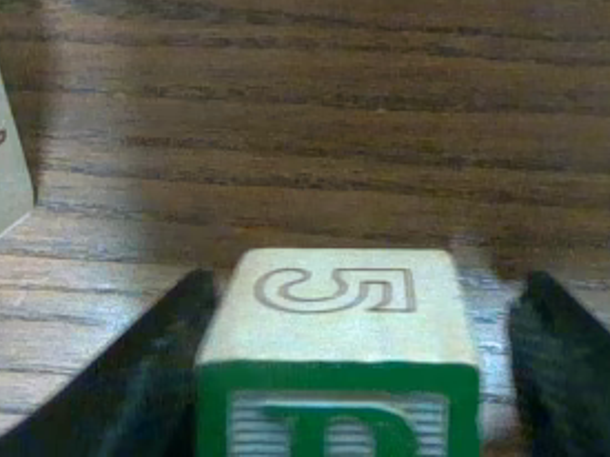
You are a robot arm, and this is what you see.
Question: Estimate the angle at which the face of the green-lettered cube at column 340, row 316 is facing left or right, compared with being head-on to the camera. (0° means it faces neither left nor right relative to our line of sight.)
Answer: 2 degrees left

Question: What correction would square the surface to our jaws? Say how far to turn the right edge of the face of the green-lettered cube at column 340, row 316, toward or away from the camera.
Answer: turn it 1 degree away from the camera

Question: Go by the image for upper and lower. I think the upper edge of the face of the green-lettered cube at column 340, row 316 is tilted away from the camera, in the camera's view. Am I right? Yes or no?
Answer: yes

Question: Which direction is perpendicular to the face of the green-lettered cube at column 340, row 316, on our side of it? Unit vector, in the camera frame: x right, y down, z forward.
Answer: [-0.03, -0.92, -0.39]

